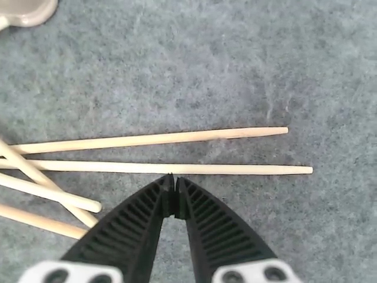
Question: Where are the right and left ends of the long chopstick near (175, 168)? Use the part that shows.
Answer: (312, 171) and (28, 165)

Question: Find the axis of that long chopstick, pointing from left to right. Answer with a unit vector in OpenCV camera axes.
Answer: (1.00, 0.03, 0.03)

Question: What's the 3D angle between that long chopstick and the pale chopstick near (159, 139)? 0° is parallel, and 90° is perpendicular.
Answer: 6°

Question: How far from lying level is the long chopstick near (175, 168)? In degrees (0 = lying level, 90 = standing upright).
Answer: 1°

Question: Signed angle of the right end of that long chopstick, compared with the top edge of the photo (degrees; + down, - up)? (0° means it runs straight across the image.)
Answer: 1

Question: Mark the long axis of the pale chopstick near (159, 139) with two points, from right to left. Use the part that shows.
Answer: (287, 129) and (12, 150)

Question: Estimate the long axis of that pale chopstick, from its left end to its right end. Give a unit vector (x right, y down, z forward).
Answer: (1.00, -0.08, 0.05)

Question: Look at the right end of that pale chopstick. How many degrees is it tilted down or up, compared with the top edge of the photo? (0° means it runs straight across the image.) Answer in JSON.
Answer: {"direction": "up", "degrees": 4}

